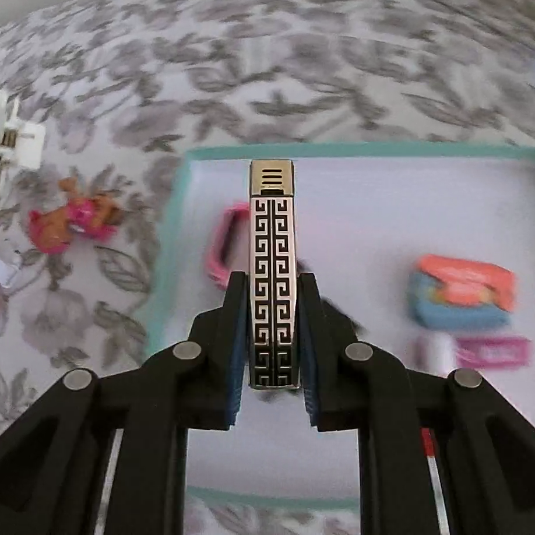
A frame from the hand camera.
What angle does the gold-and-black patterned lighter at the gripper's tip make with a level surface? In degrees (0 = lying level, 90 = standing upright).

5 degrees

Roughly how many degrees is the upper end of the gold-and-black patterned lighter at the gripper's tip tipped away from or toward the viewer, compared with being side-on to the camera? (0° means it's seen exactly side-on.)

away by 13 degrees

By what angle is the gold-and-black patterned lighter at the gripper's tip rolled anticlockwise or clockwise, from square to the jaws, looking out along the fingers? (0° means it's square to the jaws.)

anticlockwise by 1 degree

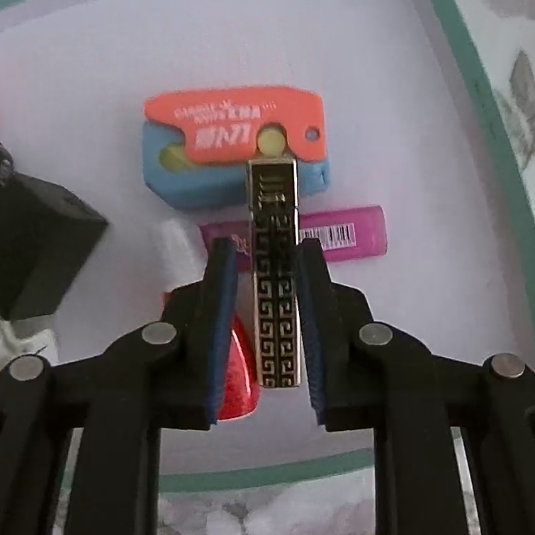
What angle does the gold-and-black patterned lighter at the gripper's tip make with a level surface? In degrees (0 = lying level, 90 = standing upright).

15 degrees

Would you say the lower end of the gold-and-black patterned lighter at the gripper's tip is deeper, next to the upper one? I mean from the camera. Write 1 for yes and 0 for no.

1

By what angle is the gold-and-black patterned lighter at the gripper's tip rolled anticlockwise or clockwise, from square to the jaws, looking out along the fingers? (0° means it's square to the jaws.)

anticlockwise by 2 degrees

